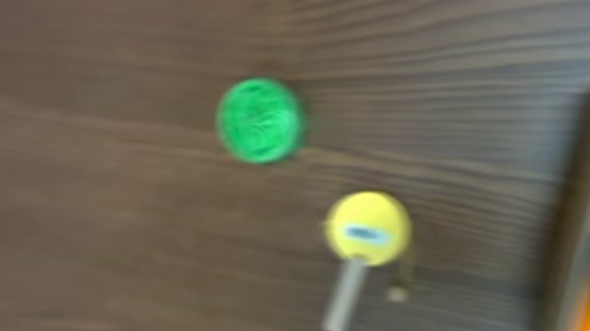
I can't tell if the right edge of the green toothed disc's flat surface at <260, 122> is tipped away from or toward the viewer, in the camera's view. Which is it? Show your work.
Normal (right, down, forward): x=-0.37, y=0.02, z=-0.93
Result: Toward.
